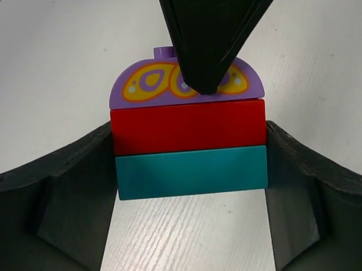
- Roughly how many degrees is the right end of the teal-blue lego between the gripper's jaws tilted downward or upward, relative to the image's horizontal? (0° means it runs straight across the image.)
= 6° upward
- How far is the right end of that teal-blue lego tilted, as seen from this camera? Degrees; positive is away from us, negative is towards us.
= -3
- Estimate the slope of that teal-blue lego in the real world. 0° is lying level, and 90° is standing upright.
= 8°
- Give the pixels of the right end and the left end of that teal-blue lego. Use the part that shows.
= column 268, row 166 and column 116, row 182
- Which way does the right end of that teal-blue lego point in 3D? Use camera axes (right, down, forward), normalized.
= (0.99, -0.10, -0.08)
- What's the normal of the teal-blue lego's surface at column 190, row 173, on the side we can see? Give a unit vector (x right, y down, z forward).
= (-0.05, 0.28, -0.96)
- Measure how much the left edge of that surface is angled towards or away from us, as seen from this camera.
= 1° away from us
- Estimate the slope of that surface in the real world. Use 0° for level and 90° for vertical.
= 33°
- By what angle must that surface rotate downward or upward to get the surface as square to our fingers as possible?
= turn it 42° downward
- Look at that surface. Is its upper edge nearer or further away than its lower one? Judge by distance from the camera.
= nearer
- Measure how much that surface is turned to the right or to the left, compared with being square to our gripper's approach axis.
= 2° to the right
